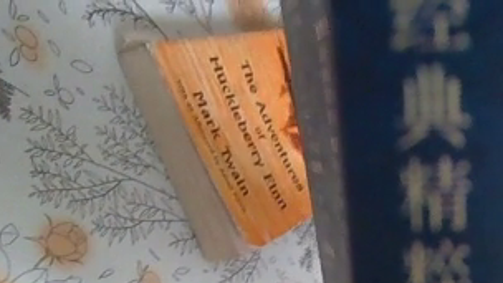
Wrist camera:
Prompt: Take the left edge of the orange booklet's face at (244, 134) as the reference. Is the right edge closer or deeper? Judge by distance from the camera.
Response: deeper

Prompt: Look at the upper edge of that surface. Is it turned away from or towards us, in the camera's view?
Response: away

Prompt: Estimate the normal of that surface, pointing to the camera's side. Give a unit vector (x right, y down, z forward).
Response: [0.73, -0.36, -0.58]

